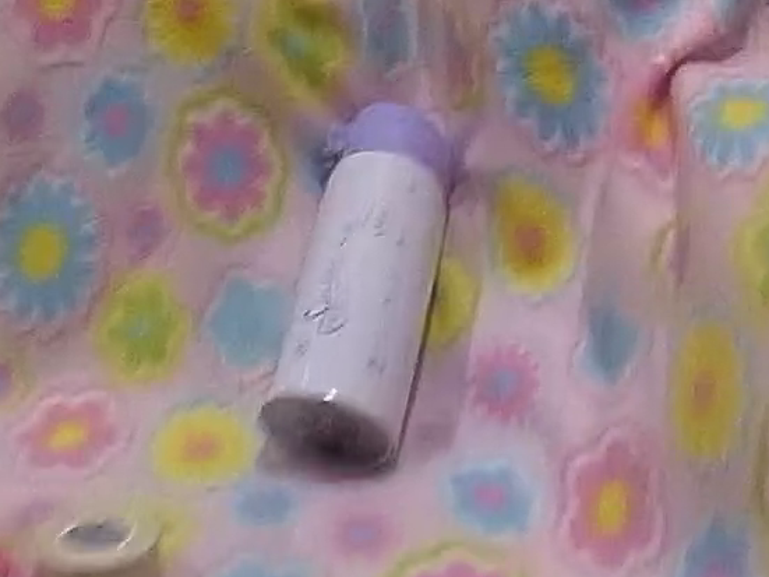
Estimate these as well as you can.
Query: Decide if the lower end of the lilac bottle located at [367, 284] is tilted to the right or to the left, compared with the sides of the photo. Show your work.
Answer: Ends: lower [317, 459]; upper [410, 108]
Result: left
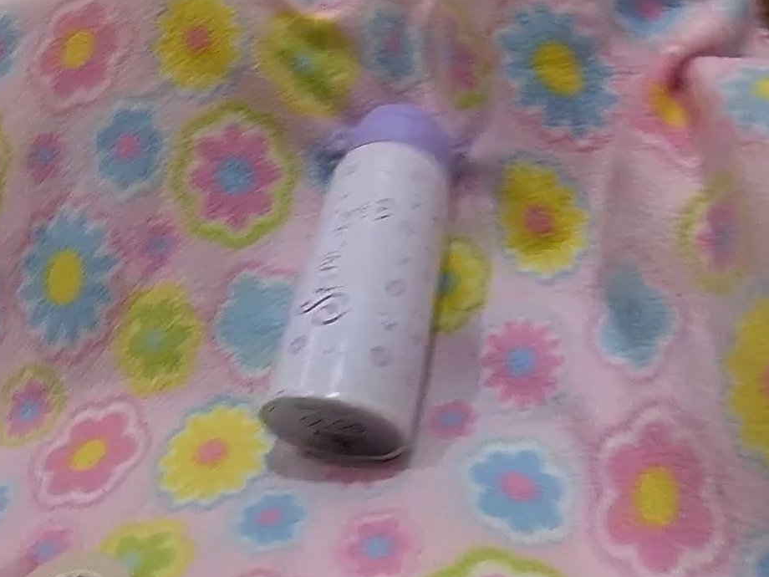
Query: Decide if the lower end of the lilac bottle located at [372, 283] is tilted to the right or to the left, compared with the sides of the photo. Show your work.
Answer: Ends: lower [338, 465]; upper [408, 104]
Result: left
